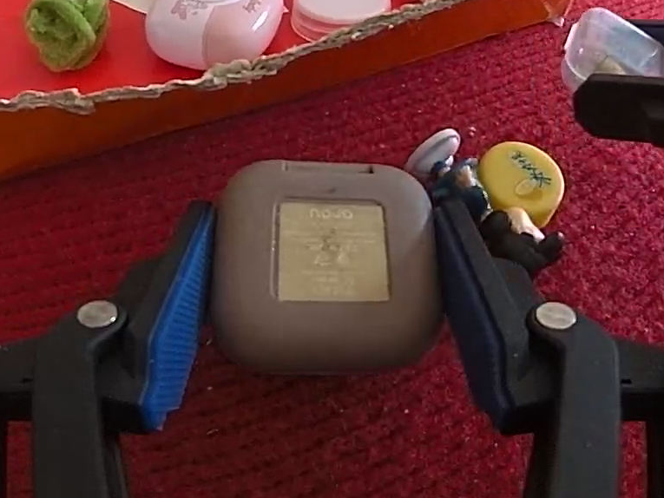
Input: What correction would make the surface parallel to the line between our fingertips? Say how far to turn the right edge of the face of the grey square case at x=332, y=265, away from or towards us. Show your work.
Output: Normal (right, down, forward): [0.08, -0.36, -0.93]
Line between the fingertips: [1.00, 0.00, 0.03]
Result: Turn it 3° towards us.
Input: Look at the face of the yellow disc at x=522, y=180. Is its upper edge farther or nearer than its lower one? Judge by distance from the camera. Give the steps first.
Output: Normal (right, down, forward): [0.11, -0.45, -0.88]
Result: Farther.
